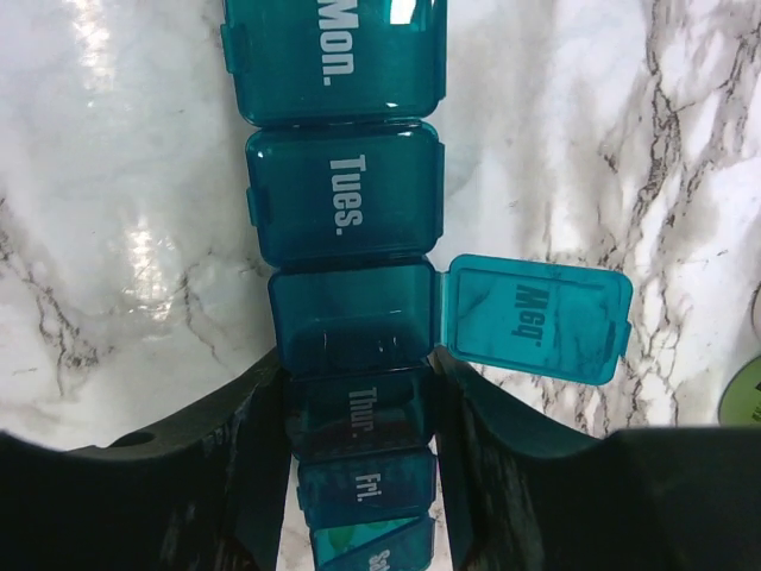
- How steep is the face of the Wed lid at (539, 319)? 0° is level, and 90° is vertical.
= 35 degrees
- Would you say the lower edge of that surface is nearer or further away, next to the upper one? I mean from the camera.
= Further away
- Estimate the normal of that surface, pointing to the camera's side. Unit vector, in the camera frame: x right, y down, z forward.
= [-0.38, 0.39, -0.84]
